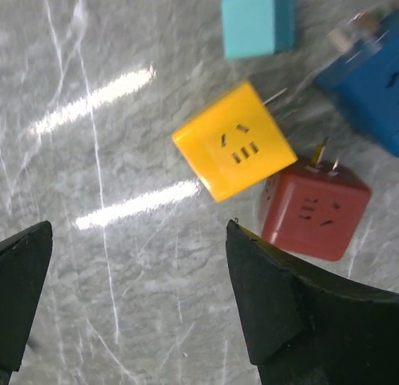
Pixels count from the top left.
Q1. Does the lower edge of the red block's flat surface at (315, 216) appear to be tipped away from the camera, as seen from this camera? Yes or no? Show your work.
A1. Normal (right, down, forward): (-0.08, 0.37, -0.92)
Result: yes

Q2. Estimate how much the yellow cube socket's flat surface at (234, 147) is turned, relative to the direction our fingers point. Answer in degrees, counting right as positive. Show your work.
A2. Normal (right, down, forward): (-0.09, 0.38, -0.92)
Fingers: (-0.09, -0.77, 0.63)
Result: -15

